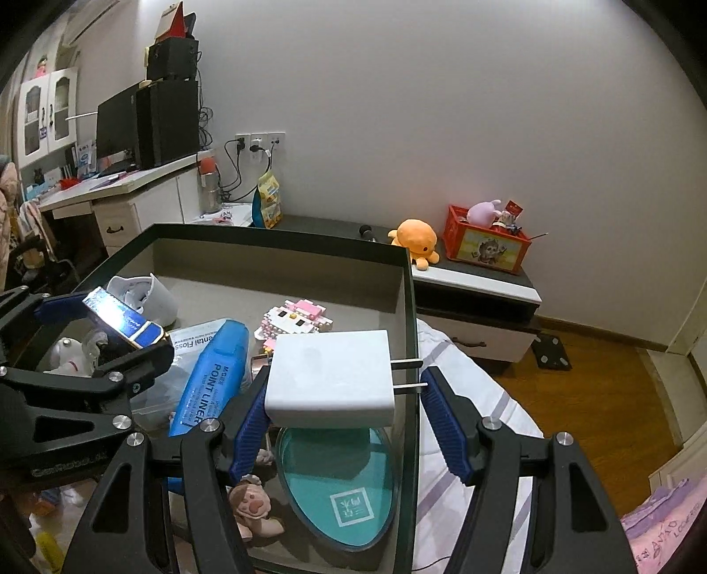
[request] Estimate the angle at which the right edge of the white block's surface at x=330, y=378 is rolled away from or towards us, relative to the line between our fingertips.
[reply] 2 deg towards us
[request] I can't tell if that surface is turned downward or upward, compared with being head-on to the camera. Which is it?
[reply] upward
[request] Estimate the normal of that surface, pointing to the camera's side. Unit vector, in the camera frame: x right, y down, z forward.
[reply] (-0.01, -0.78, -0.63)
